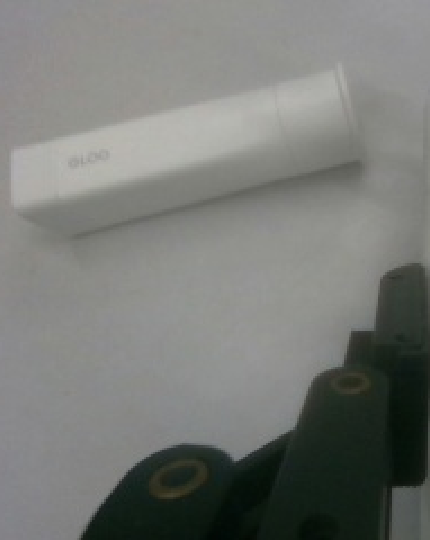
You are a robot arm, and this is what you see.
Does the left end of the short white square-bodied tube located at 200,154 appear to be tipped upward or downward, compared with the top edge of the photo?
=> downward
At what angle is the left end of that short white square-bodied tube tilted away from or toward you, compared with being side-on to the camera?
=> 20° away from me
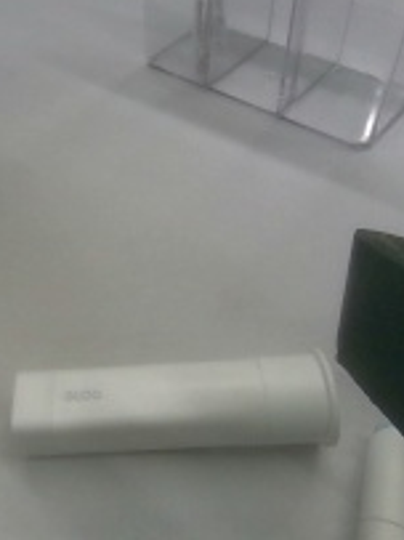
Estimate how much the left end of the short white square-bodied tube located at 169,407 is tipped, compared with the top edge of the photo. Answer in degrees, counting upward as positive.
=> -3
